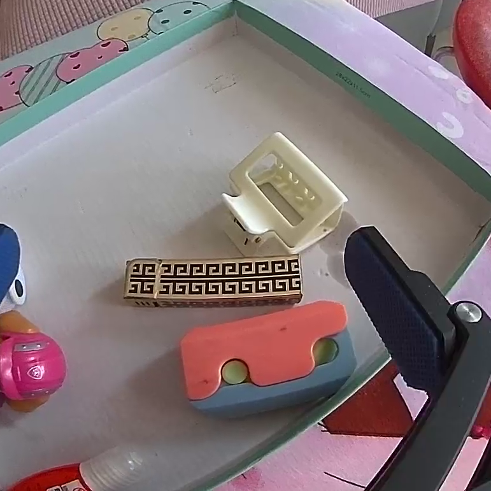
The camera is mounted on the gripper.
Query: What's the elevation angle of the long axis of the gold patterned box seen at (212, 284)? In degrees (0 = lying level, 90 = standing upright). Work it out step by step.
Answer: Ends: right (301, 279); left (124, 282)
Axis, left to right (right, down, forward): [1.00, -0.03, -0.02]
Up: [-0.04, -0.41, -0.91]
Result: 0°.
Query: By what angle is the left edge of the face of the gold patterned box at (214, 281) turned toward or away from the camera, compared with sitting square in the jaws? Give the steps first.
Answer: Normal (right, down, forward): [-0.03, -0.34, -0.94]
Line between the fingertips: [0.98, -0.03, 0.17]
Result: 10° away.
